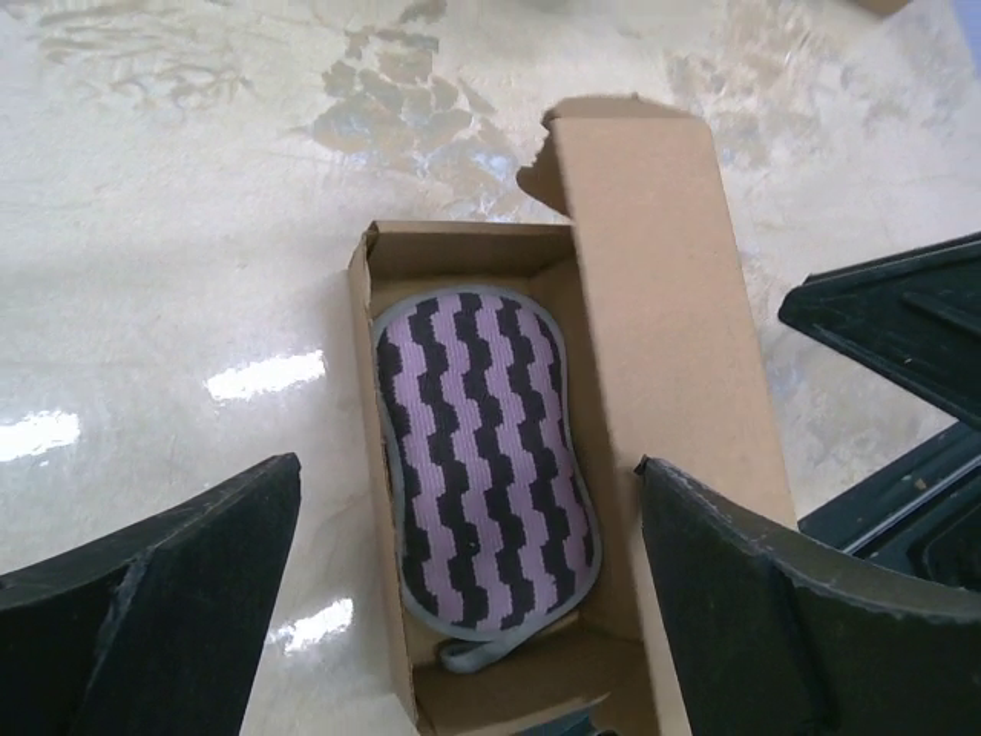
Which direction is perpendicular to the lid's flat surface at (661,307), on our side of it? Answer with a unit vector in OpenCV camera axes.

x=0.26, y=-0.18, z=-0.95

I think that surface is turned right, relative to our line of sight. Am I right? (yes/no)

Yes

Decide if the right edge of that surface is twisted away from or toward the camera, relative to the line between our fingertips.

Away

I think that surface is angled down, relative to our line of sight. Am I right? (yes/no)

No

